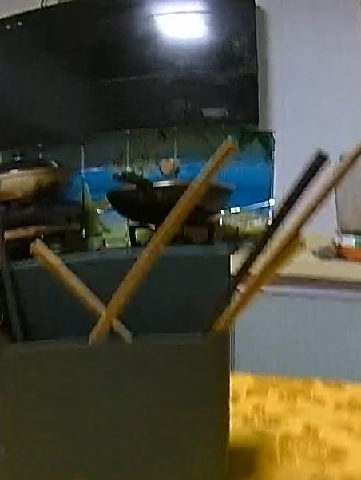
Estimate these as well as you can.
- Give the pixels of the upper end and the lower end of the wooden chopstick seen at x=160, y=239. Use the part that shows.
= x=234, y=141 and x=92, y=343
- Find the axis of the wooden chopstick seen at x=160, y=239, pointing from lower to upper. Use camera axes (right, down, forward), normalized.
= [0.54, -0.79, -0.30]
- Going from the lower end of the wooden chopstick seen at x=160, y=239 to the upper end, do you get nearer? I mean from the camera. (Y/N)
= Y
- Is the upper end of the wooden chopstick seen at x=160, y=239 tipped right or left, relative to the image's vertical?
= Right.
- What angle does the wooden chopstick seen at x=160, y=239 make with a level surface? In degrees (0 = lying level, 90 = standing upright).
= 52 deg.
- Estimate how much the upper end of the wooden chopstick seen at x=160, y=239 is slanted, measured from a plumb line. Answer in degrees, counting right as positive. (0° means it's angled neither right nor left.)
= 35
